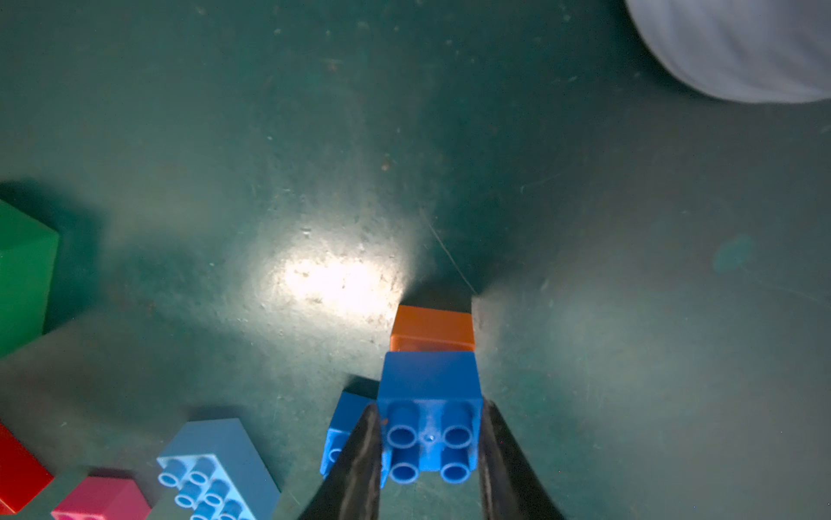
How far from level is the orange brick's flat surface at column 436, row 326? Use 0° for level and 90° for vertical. 85°
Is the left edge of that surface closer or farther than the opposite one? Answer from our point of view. Closer
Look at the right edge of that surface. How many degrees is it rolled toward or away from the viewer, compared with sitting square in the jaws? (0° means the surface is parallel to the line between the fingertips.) Away by 6°
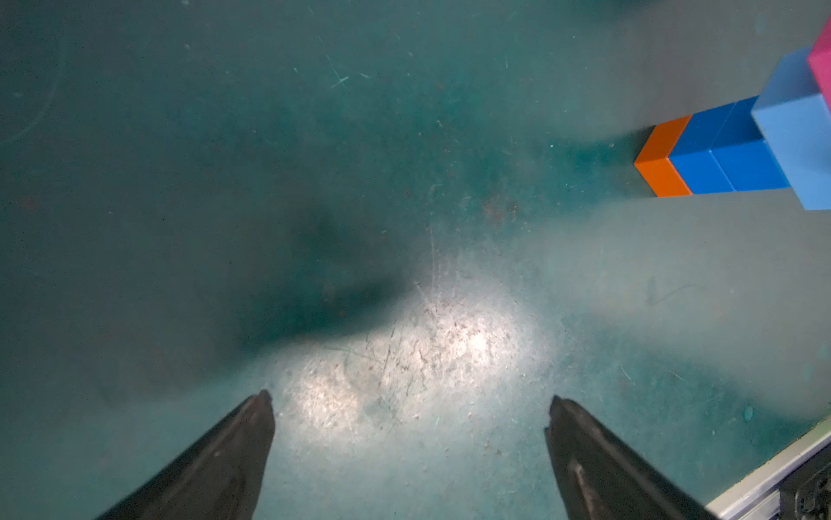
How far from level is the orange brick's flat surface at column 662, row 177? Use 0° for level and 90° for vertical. 86°
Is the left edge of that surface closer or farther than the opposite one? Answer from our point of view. Farther
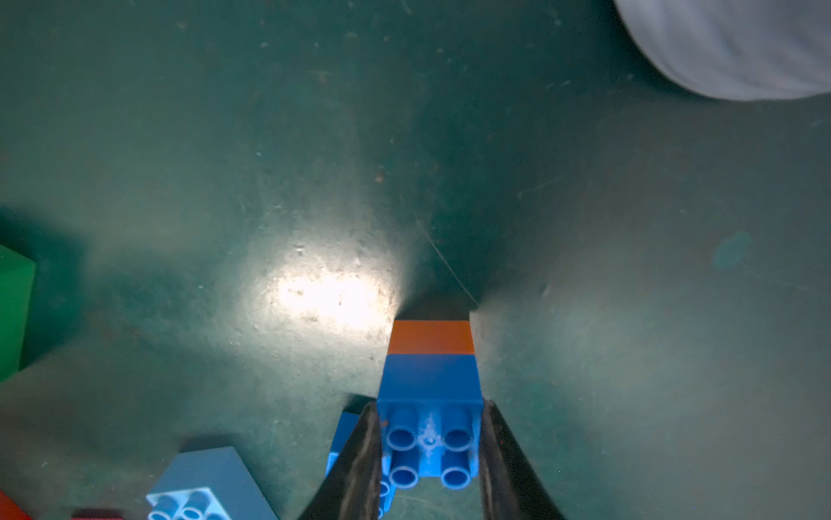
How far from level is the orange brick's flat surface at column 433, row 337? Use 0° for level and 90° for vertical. 88°
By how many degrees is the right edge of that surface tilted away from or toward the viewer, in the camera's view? Away by 2°
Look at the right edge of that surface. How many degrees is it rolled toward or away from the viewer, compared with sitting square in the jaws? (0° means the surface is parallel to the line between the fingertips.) 0°
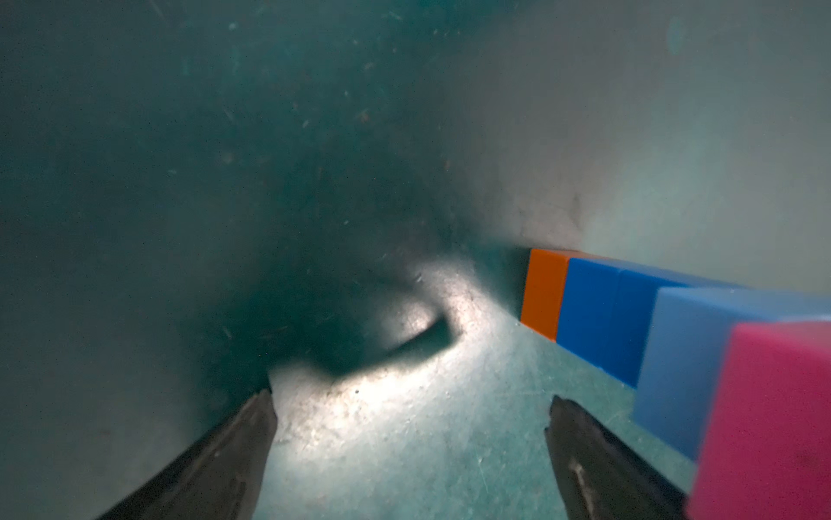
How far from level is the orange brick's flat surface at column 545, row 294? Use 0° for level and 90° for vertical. 87°
